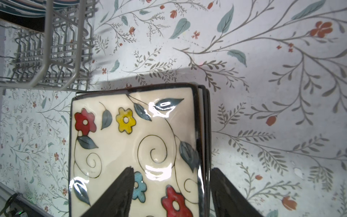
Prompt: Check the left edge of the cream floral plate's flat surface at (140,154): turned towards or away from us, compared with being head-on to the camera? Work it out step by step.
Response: Normal (right, down, forward): x=-0.37, y=0.01, z=-0.93
Result: away from us

